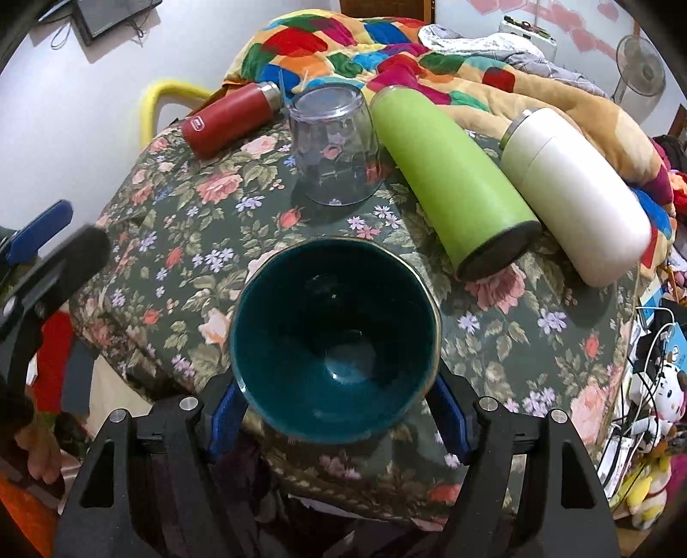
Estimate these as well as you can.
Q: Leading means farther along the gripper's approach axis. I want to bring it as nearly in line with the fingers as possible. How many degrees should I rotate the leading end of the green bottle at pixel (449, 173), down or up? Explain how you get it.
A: Ends: upper (378, 92); lower (506, 266)
Axis, lower to upper (right, down, forward): (-0.25, -0.86, 0.44)
Fingers: (-0.03, -0.24, 0.97)
Result: turn it 49 degrees down
